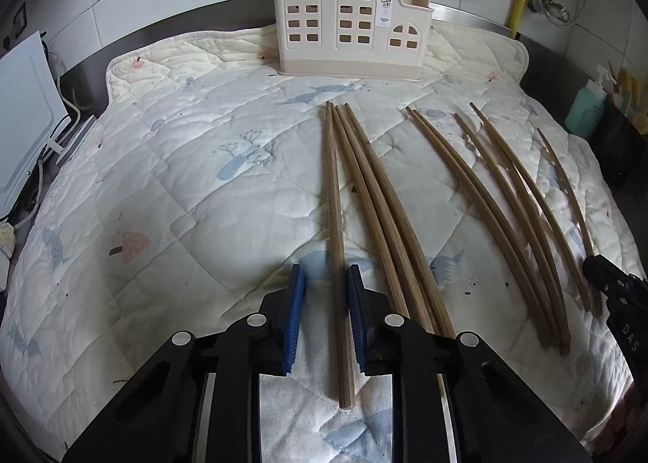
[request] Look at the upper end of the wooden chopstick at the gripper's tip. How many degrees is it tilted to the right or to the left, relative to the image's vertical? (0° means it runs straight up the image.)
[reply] to the left by 4°
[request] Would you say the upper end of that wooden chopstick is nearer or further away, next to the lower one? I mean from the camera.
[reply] further away
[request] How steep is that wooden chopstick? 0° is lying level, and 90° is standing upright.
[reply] 0°
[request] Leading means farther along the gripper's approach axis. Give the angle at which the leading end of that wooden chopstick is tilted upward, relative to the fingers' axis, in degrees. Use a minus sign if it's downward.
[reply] 37
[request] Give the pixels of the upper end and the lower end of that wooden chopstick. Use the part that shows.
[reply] x=326, y=102 and x=346, y=409
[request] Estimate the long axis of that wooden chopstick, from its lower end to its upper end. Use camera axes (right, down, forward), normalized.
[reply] [-0.03, -0.84, 0.53]
